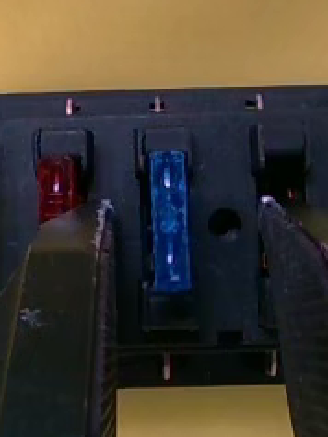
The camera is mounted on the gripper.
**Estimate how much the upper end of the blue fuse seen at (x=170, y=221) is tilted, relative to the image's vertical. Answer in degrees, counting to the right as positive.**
-4

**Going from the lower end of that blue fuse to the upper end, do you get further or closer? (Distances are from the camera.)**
Further.

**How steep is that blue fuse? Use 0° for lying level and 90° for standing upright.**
4 degrees.

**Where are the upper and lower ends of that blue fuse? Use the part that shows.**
(x=165, y=149) and (x=174, y=293)

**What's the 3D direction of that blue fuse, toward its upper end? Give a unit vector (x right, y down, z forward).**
[-0.06, -0.98, 0.20]

